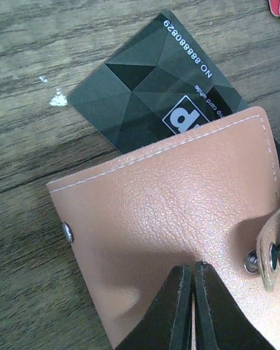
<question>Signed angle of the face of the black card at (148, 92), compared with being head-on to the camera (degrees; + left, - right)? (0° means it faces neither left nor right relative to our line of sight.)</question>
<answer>-17</answer>
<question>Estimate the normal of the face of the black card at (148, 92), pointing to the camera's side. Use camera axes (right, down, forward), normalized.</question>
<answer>[0.25, -0.01, -0.97]</answer>
